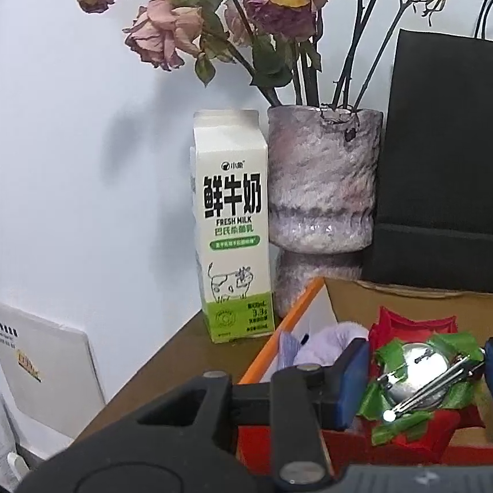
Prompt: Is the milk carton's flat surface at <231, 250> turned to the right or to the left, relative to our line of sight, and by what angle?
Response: To the right by 11°

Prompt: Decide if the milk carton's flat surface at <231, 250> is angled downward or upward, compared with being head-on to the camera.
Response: Downward

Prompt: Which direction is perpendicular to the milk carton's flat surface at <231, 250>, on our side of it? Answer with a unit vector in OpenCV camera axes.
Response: (0.21, 0.27, -0.94)

